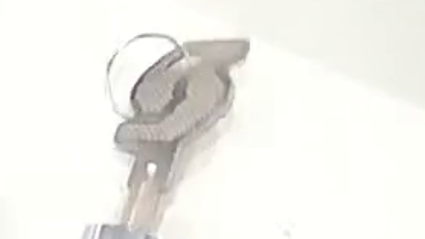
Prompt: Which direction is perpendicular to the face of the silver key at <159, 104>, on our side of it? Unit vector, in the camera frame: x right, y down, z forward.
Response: x=-0.10, y=-0.42, z=-0.90

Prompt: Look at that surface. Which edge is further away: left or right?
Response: Left

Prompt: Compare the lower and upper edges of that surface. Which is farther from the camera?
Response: Upper

